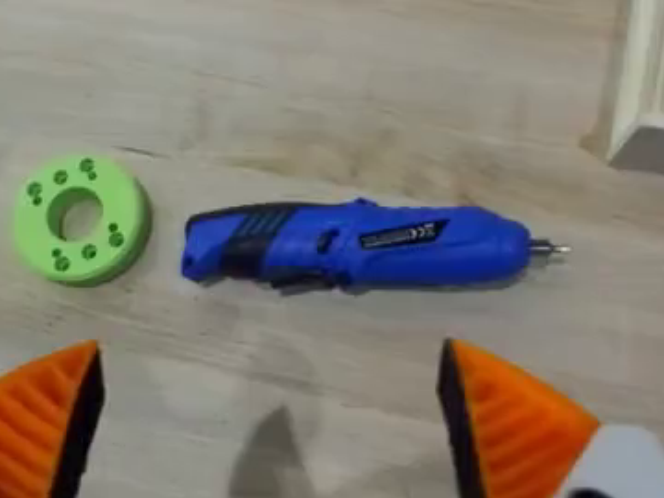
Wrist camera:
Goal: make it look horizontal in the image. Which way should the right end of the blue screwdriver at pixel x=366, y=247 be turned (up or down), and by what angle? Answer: turn it up by 2 deg
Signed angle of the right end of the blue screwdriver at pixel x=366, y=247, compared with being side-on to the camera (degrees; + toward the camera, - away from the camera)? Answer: 1
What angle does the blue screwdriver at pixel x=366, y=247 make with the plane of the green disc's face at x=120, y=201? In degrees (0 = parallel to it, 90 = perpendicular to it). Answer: 2 deg
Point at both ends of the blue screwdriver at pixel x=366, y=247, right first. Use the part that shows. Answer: x=568, y=253 and x=181, y=242
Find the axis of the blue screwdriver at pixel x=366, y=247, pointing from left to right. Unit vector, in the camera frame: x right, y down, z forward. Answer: [1.00, 0.03, -0.06]
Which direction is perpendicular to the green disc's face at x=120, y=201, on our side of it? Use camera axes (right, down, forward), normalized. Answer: [-0.01, -0.32, -0.95]
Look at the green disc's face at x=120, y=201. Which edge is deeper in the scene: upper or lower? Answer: the upper edge
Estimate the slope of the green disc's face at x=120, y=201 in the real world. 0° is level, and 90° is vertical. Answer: 0 deg
